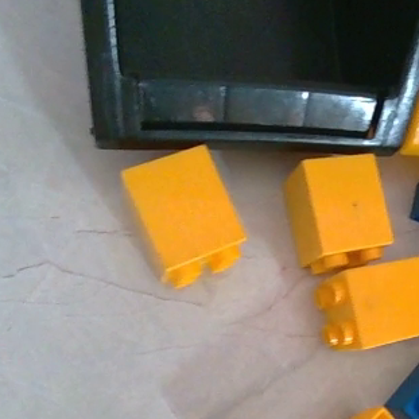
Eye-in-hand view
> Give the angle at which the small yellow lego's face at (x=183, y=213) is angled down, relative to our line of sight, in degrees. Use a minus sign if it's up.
-15
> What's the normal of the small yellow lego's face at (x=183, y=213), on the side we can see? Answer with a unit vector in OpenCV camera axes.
[0.14, -0.26, -0.96]
